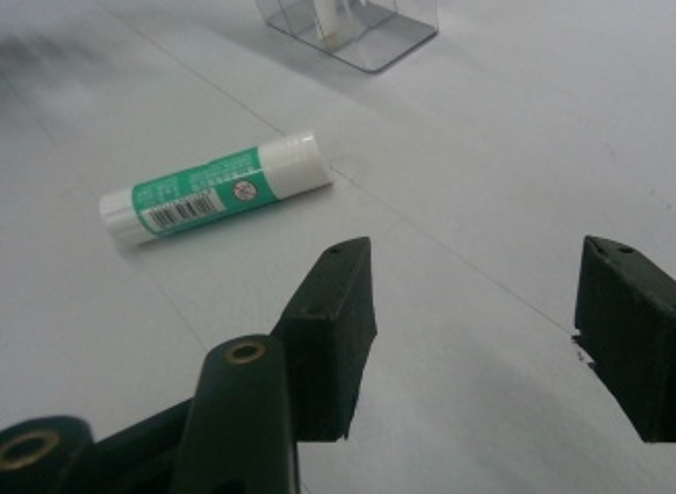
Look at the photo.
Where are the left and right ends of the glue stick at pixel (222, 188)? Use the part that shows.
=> (108, 228) and (320, 154)
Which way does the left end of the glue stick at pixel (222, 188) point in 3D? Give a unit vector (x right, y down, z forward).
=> x=-0.93, y=0.34, z=0.12
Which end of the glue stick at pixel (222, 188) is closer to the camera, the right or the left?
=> The right end.
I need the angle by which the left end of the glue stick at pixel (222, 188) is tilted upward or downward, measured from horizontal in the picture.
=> 19 deg downward.
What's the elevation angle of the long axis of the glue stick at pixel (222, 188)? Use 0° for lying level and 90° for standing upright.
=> 0 deg.
